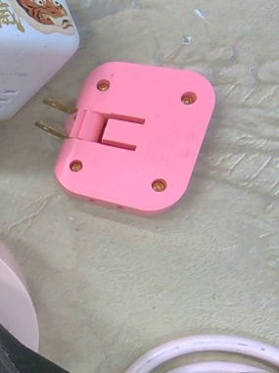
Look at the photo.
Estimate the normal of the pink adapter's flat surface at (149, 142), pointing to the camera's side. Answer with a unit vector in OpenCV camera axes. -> (0.06, -0.23, -0.97)
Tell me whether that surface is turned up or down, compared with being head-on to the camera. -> Up
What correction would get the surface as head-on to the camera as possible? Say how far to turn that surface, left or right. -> Turn it left by 4°
